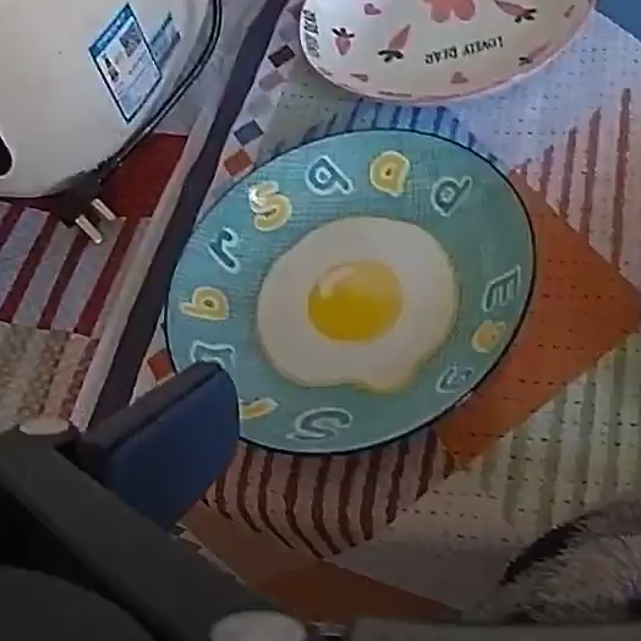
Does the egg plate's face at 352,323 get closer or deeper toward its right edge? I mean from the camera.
Closer
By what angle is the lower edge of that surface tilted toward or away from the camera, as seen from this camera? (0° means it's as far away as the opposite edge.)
Toward by 33 degrees
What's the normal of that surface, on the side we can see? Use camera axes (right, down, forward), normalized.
(-0.31, -0.52, -0.79)
